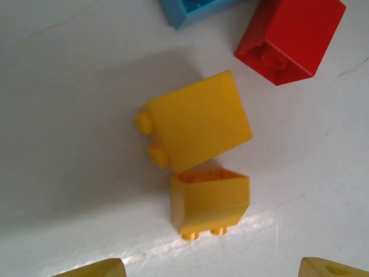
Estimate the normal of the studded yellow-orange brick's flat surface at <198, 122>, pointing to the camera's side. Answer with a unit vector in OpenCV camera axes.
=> x=0.25, y=0.04, z=-0.97
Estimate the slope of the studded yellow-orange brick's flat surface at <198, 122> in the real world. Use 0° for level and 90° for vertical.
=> 1°
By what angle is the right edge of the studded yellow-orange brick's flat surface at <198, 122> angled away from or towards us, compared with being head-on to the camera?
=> 17° away
